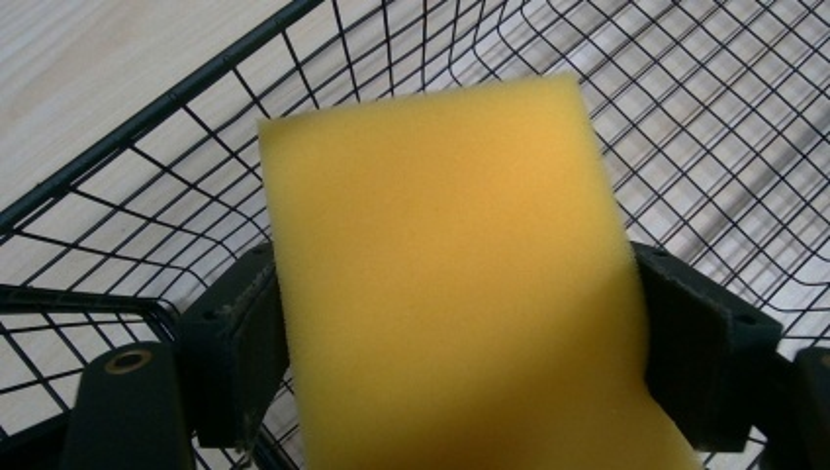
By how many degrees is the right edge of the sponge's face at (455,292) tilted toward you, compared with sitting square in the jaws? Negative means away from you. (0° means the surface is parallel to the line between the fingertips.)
-3
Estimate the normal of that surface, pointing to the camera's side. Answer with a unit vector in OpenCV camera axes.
[0.06, -0.19, -0.98]
